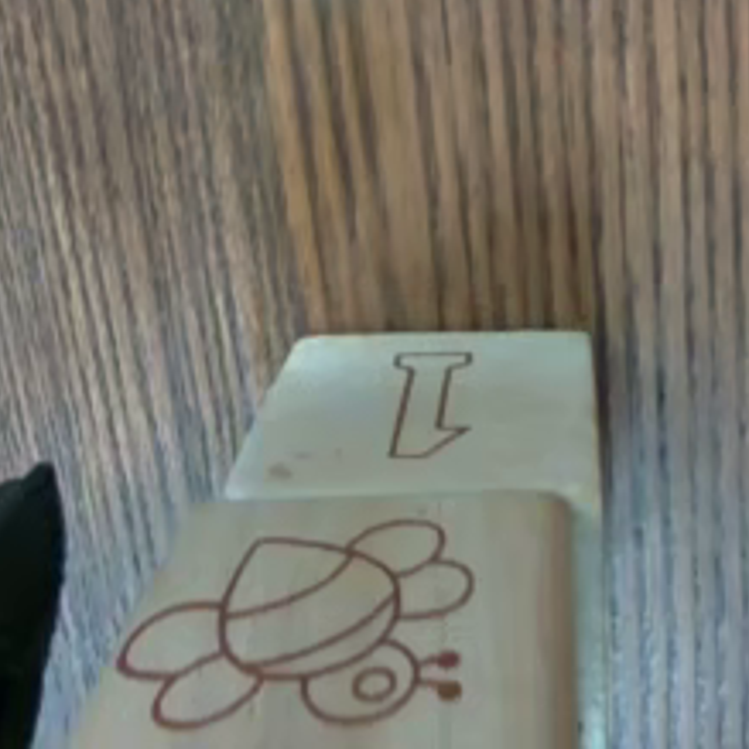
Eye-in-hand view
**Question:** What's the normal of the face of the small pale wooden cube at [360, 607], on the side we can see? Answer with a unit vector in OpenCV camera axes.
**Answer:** (-0.10, -0.87, -0.48)

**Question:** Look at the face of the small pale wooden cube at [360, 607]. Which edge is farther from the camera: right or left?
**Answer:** the left edge

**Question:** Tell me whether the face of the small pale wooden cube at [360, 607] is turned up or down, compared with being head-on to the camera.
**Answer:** up

